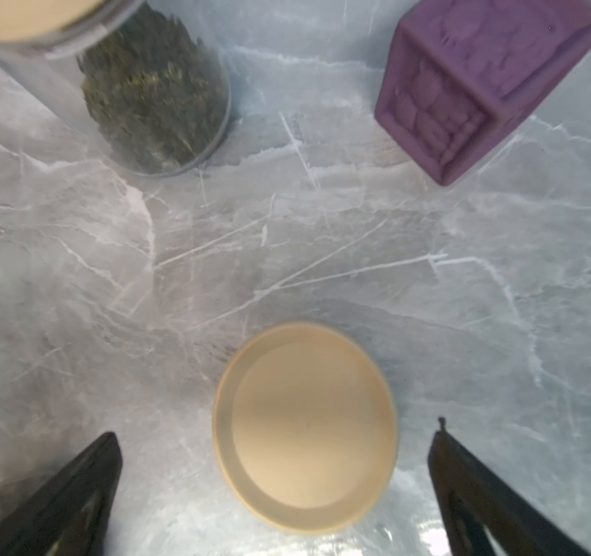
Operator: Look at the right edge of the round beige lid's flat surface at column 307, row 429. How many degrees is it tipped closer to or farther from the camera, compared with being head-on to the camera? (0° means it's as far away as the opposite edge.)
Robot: 2 deg closer
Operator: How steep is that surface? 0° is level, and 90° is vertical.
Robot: 1 deg
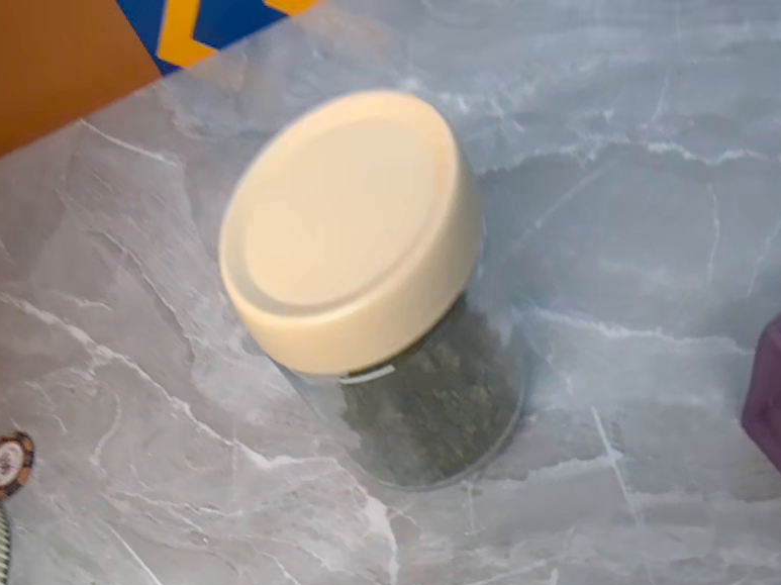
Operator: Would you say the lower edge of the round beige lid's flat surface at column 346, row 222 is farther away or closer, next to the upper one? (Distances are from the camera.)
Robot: closer
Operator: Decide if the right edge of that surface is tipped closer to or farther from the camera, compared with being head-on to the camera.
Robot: closer
